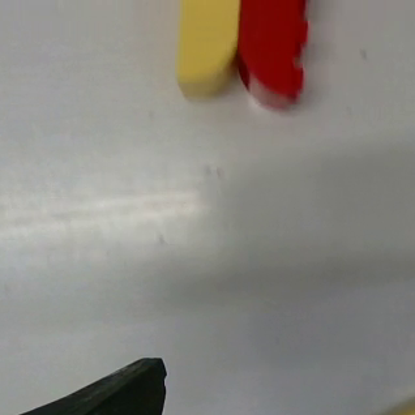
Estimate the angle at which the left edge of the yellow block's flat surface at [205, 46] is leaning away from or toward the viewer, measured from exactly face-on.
5 degrees away
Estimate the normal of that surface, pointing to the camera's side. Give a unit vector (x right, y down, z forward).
[-0.09, -0.01, -1.00]
